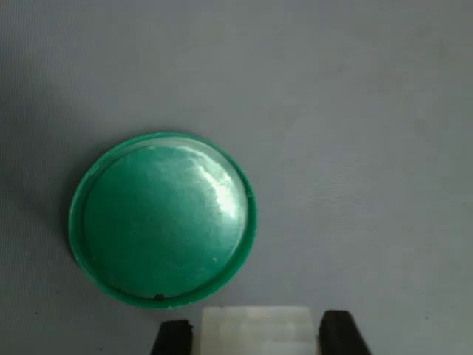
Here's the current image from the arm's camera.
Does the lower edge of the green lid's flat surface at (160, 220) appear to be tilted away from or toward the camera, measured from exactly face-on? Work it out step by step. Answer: Normal (right, down, forward): x=0.22, y=0.21, z=-0.95
Result: away from the camera
